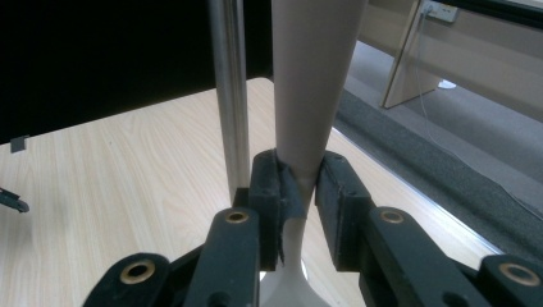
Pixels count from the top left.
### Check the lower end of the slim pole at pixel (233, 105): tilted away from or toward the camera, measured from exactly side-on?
away from the camera

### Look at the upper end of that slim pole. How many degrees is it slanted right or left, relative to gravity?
1° left

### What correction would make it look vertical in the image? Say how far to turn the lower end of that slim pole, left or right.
turn it 4° left

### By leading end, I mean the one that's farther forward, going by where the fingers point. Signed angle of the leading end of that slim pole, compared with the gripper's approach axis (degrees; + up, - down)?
-67

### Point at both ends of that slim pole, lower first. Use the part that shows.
(239, 199) and (225, 0)

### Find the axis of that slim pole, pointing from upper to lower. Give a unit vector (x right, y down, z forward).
(-0.03, 0.76, 0.65)

